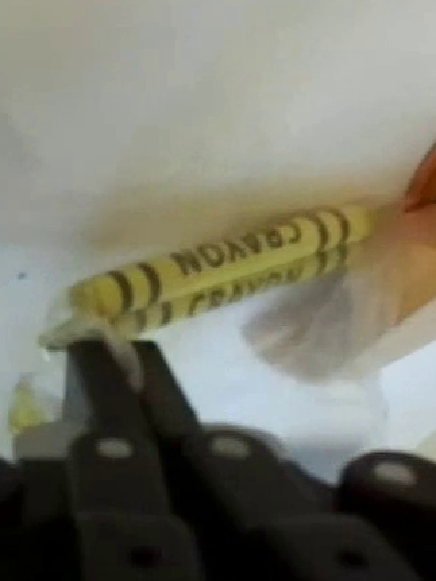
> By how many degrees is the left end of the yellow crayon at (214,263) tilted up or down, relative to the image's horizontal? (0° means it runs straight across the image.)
down by 17 deg
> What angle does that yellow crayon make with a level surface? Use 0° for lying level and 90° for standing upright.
4 deg
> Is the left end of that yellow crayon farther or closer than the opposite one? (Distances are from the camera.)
closer
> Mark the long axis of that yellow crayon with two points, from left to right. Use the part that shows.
(71,306) and (371,216)
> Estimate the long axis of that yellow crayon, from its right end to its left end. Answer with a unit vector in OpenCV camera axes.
x=-0.71, y=0.23, z=-0.66
